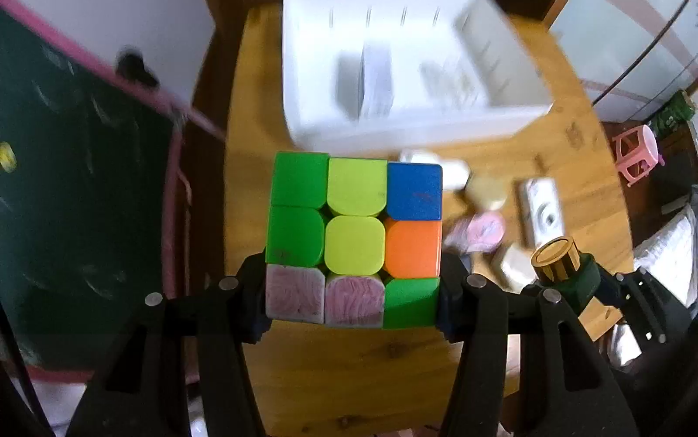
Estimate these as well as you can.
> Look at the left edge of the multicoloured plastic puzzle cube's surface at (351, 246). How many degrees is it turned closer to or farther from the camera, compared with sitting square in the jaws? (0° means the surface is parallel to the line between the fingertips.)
1 degree closer
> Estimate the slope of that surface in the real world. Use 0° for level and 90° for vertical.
9 degrees
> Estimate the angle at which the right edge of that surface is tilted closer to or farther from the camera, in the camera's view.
2 degrees farther
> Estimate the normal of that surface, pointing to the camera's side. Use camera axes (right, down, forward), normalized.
[0.03, -0.02, -1.00]
